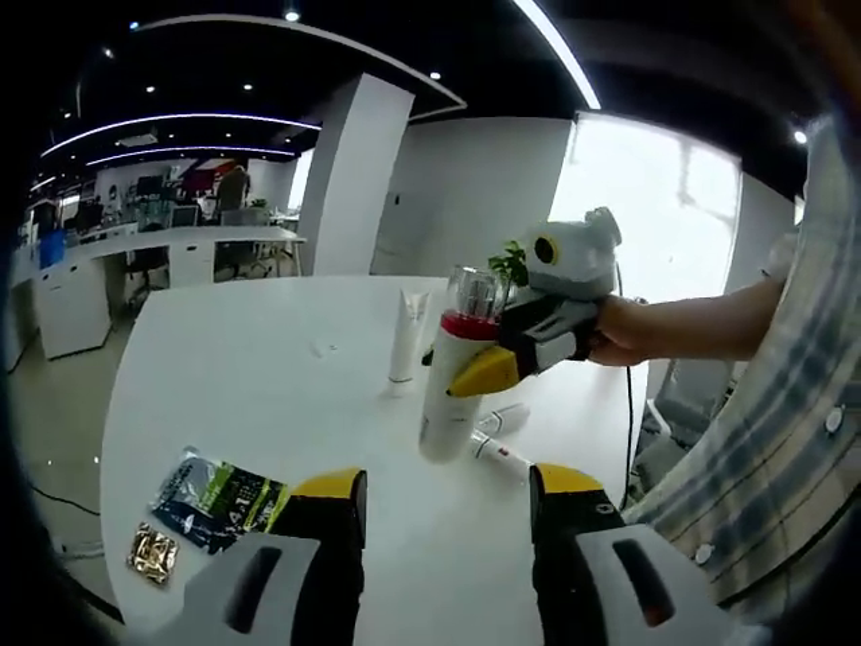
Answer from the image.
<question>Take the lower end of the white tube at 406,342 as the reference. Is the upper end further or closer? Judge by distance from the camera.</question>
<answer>closer</answer>
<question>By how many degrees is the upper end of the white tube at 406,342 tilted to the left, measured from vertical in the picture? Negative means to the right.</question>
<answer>-10</answer>
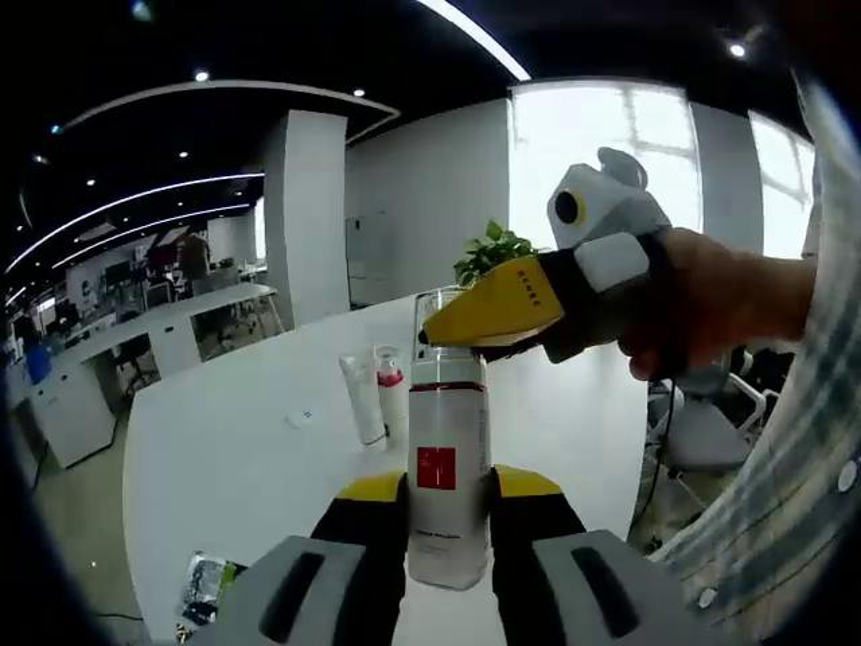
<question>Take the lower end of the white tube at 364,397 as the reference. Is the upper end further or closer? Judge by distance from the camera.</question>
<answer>closer</answer>
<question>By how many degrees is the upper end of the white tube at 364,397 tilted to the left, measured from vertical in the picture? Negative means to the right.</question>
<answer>11</answer>
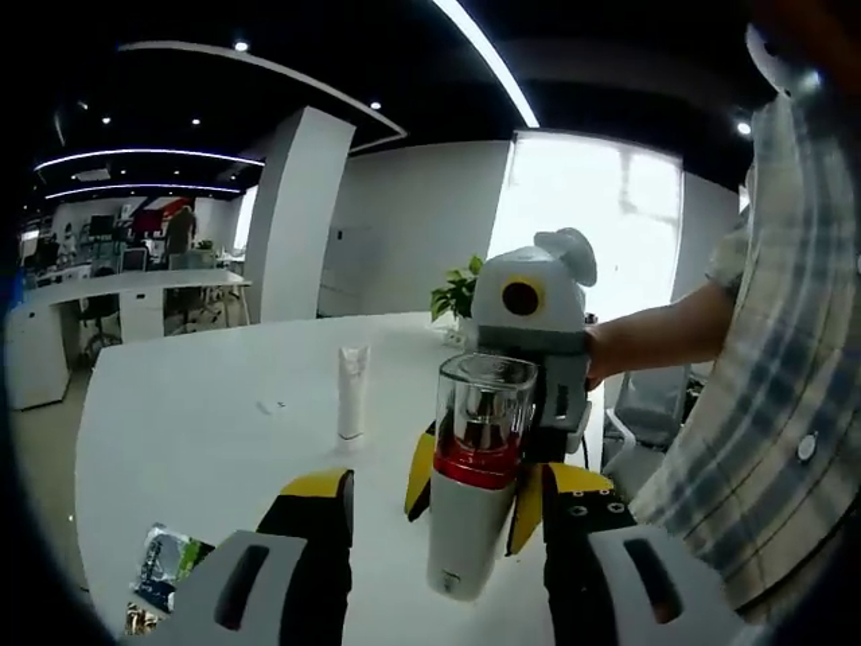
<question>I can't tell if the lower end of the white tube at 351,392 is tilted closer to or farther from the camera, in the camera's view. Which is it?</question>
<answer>farther from the camera</answer>
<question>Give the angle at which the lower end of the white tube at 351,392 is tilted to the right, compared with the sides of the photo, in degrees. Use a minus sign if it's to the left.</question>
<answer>-4</answer>
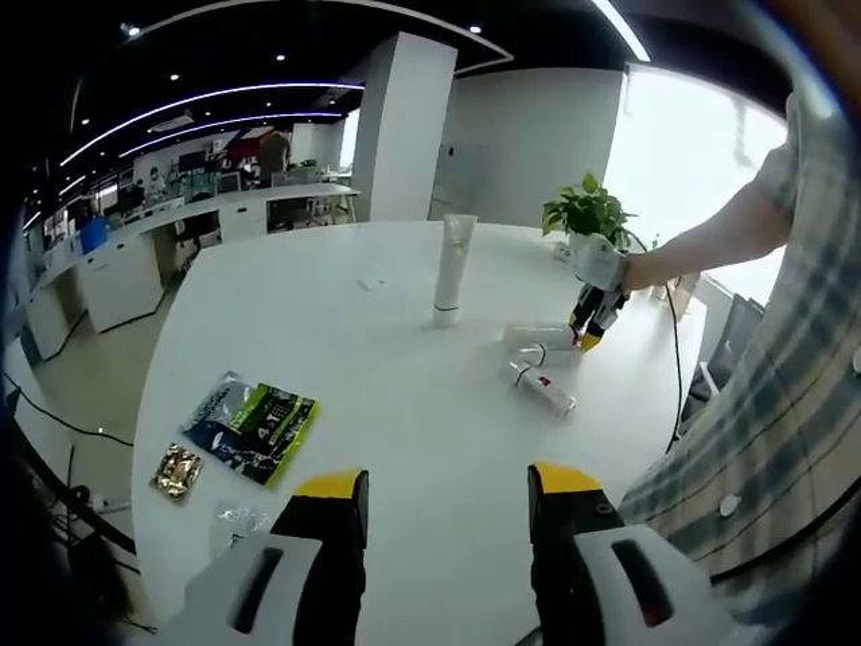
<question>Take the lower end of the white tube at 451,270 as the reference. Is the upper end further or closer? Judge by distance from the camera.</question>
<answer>closer</answer>
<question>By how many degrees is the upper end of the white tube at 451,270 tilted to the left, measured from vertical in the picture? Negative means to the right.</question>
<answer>-10</answer>
